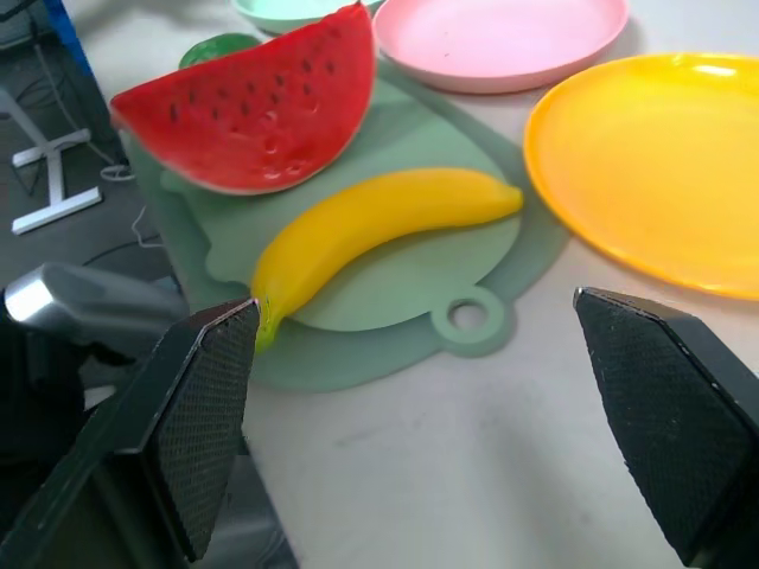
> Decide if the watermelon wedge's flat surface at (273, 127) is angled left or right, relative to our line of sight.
Right
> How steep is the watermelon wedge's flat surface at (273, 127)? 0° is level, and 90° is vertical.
64 degrees
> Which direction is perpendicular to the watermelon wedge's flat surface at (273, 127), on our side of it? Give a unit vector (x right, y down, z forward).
[0.47, 0.28, -0.84]
